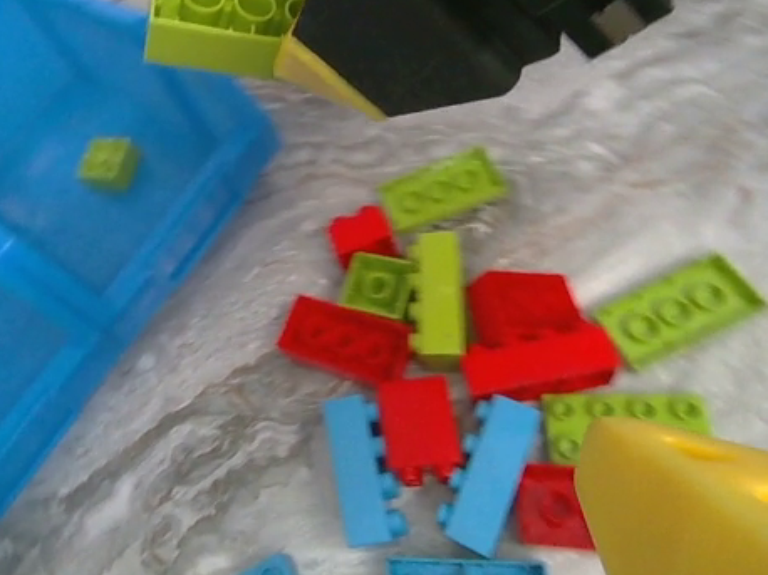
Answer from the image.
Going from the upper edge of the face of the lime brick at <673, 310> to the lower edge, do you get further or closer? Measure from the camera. closer
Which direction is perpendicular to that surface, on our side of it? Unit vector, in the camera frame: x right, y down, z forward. [-0.16, -0.35, -0.92]
